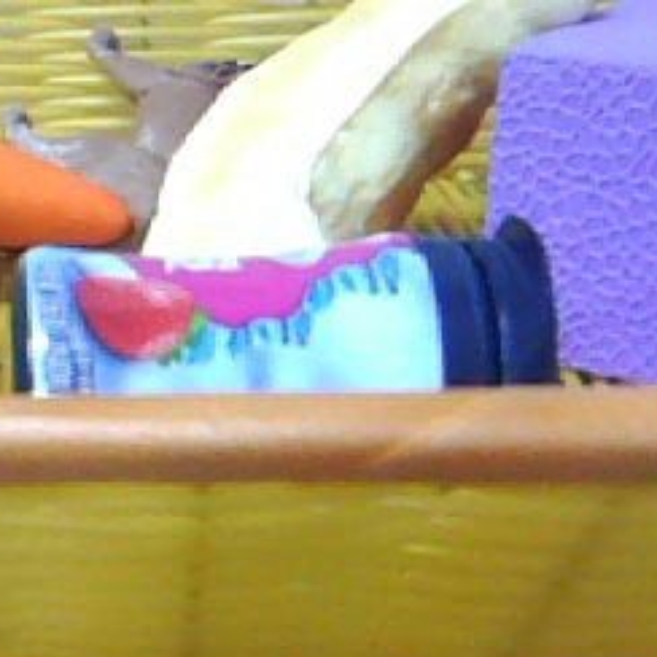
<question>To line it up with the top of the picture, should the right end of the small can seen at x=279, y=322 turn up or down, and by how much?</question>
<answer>turn it down by 3°</answer>
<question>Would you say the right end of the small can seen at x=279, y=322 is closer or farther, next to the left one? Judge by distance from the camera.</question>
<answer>farther</answer>
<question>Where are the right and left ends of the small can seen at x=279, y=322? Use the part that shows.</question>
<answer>x=561, y=305 and x=12, y=336</answer>
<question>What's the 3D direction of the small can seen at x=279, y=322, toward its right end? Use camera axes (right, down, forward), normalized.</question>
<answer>[0.98, -0.04, 0.20]</answer>
